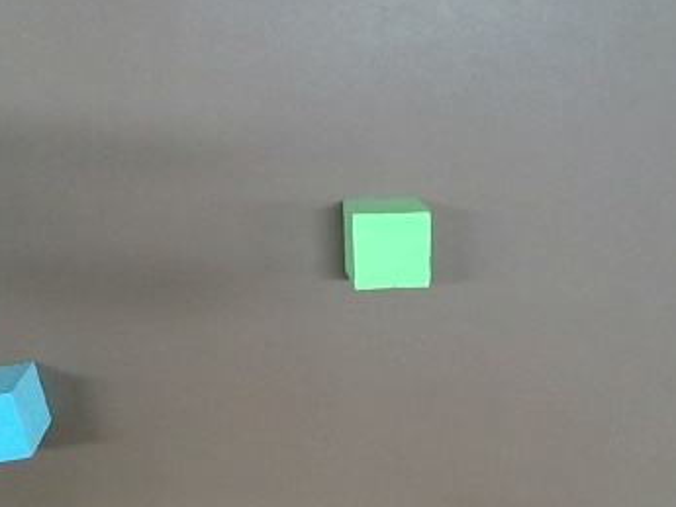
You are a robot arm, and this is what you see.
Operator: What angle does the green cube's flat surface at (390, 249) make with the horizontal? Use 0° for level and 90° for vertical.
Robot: 0°
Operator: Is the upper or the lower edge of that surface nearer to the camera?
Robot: The upper edge
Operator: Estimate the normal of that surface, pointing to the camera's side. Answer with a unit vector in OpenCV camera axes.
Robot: [0.06, 0.26, -0.96]
